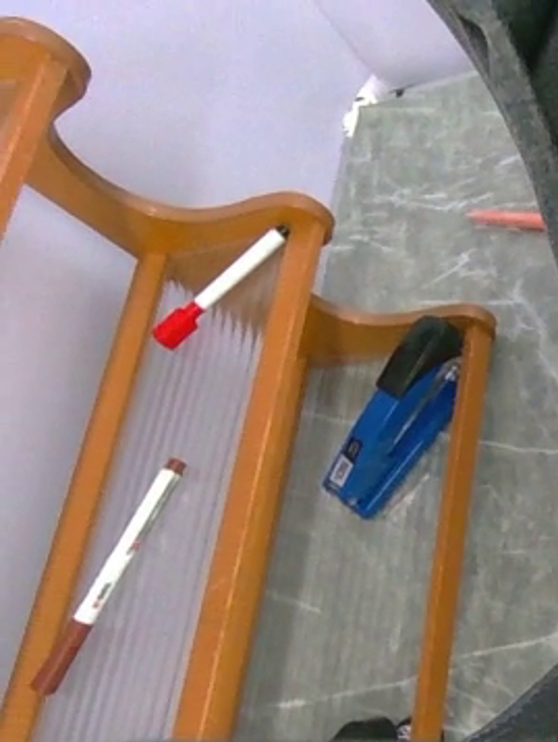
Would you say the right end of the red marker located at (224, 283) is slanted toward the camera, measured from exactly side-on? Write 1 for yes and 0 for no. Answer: 1
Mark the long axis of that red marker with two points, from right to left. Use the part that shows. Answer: (286, 227) and (160, 341)
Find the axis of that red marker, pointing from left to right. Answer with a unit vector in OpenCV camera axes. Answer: (0.70, -0.68, -0.24)
